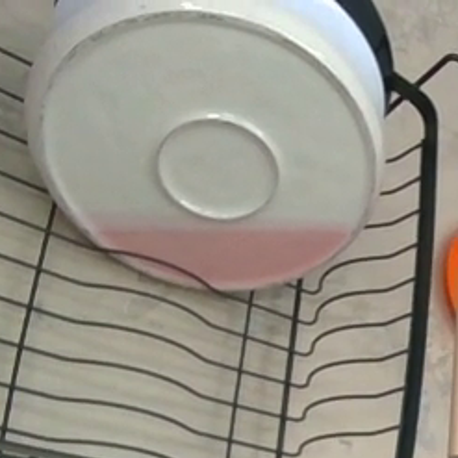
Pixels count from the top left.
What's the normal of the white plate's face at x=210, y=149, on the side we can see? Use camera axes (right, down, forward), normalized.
x=-0.01, y=0.61, z=-0.79
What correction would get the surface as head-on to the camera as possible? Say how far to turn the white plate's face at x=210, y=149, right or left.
turn it right by 2°
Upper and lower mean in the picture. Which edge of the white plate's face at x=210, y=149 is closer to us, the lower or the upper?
upper
